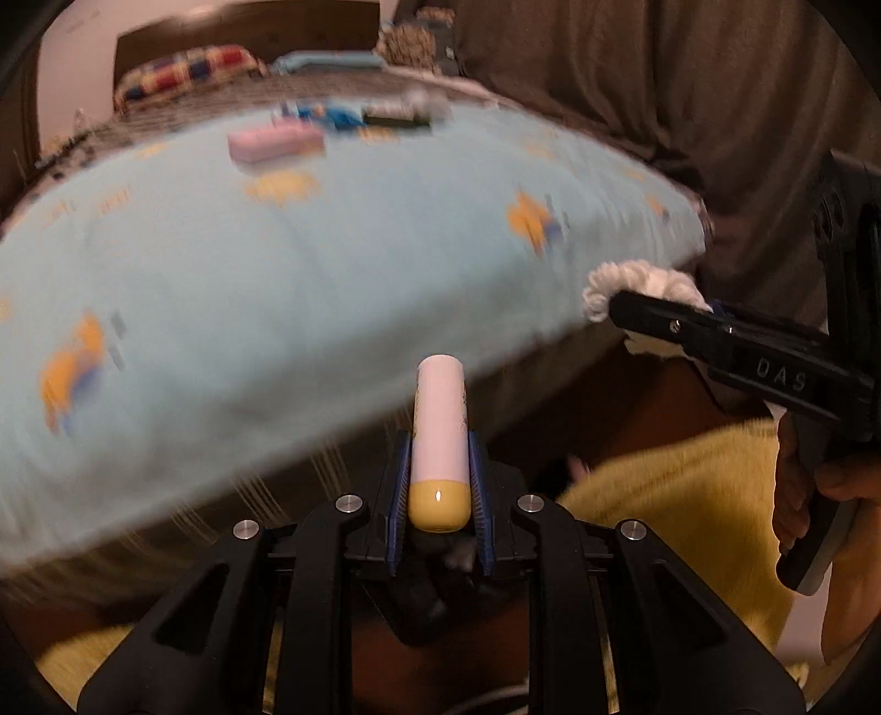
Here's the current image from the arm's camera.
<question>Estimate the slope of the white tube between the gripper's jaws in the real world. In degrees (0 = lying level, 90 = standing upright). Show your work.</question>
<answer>Ends: upper x=443, y=355; lower x=438, y=533
Axis, lower to upper (right, down, forward): x=0.02, y=-0.66, z=0.75
Up: x=0.16, y=-0.62, z=-0.76
Result: 9°</answer>
